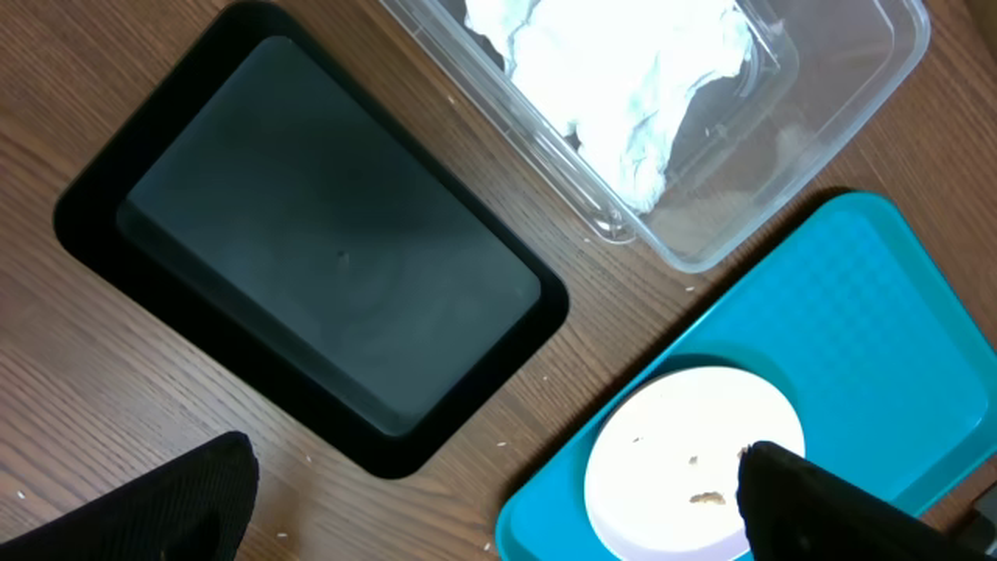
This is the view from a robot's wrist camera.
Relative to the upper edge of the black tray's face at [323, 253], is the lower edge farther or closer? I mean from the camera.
Farther
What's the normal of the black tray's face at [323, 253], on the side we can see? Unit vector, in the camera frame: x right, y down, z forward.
[0.13, 0.23, -0.96]
